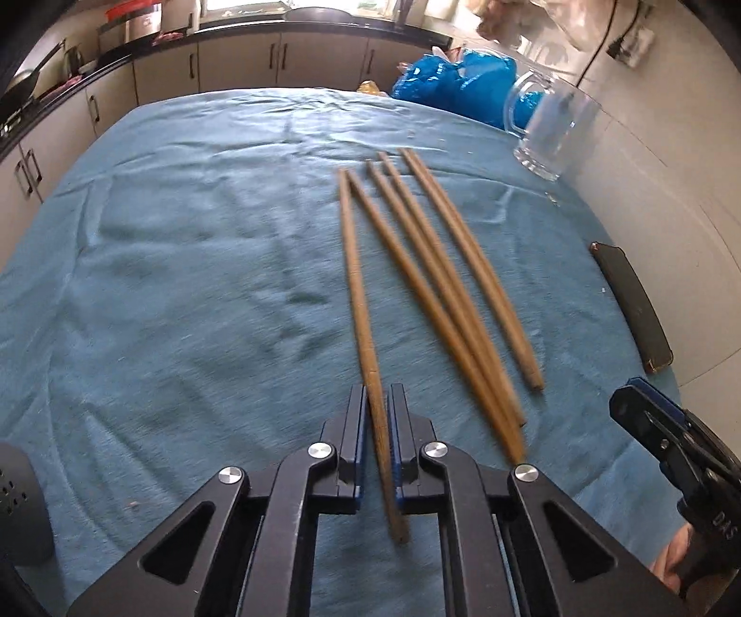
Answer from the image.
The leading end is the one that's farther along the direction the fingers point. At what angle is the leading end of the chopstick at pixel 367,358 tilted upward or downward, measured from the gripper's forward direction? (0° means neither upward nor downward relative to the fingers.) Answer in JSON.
{"direction": "up", "degrees": 46}

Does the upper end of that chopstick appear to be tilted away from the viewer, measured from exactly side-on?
yes

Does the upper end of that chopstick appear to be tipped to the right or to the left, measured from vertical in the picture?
left

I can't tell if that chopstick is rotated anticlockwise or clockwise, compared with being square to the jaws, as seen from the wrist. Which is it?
anticlockwise

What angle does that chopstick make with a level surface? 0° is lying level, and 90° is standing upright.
0 degrees

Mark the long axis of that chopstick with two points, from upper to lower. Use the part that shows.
340,169 and 399,543

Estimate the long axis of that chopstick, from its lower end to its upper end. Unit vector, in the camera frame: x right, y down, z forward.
[-0.15, -0.86, 0.50]

